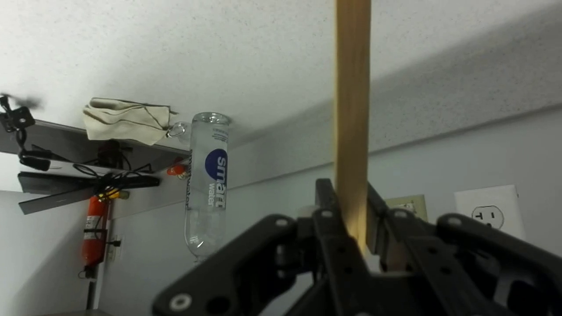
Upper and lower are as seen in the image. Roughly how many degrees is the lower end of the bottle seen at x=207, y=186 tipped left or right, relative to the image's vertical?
2° left
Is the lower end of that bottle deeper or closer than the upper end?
closer
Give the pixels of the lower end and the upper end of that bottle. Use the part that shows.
x=204, y=263 and x=210, y=112
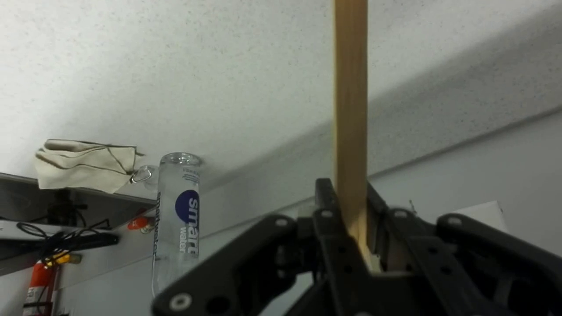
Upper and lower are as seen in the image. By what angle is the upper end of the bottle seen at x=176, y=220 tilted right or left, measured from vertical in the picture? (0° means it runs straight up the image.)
4° right
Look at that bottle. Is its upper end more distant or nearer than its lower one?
more distant
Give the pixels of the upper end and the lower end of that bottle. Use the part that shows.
x=180, y=152 and x=171, y=295
